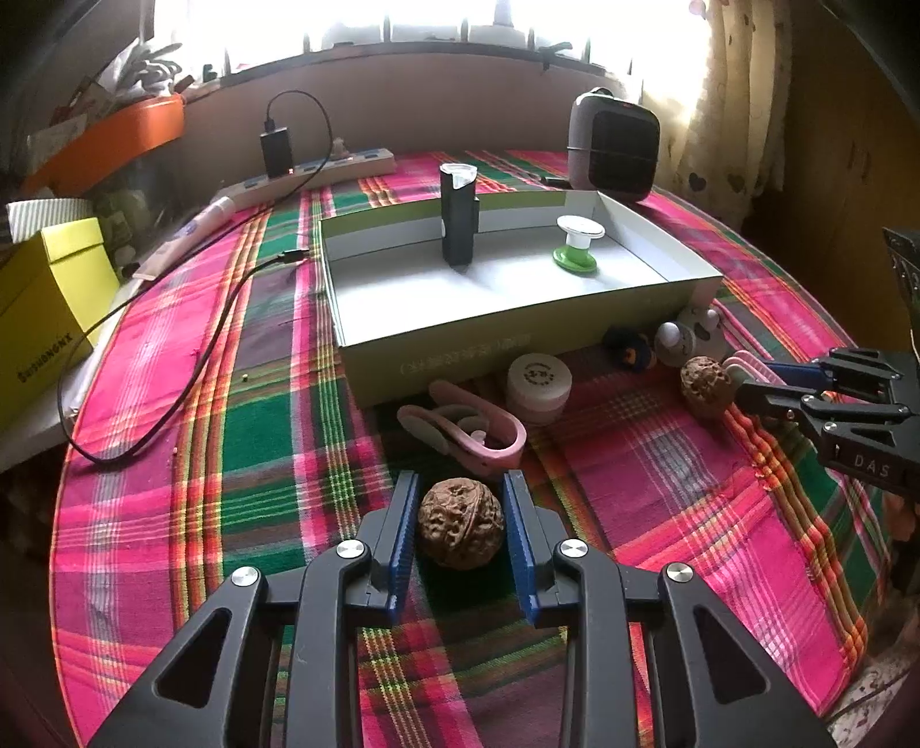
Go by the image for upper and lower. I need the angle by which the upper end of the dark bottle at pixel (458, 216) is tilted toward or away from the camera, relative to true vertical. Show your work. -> Ends: upper (459, 163); lower (457, 269)
Axis, lower to upper (right, down, forward): (0.02, -0.70, -0.72)
Up: (0.02, -0.68, -0.73)
Result: Away by 1°.
